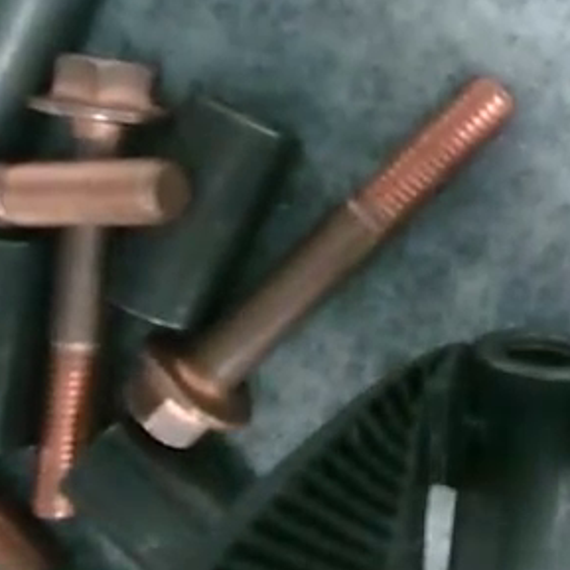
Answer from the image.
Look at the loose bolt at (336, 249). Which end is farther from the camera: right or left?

Left.

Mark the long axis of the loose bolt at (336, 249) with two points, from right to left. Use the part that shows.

(501, 84) and (149, 435)

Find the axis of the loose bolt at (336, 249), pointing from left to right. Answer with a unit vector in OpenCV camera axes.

(0.67, -0.70, -0.24)

